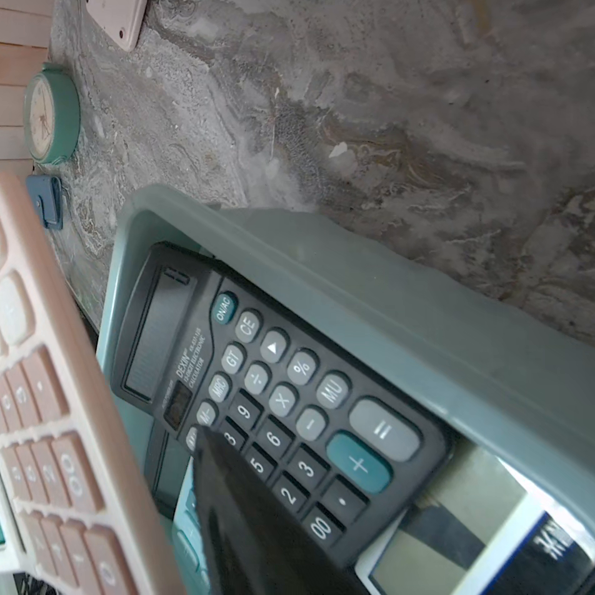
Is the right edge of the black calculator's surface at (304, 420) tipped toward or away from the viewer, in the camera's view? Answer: toward
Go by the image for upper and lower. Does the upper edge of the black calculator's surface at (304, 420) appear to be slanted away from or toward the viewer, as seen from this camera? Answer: toward
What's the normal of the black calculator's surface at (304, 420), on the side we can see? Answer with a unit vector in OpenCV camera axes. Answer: [-0.41, 0.33, -0.85]
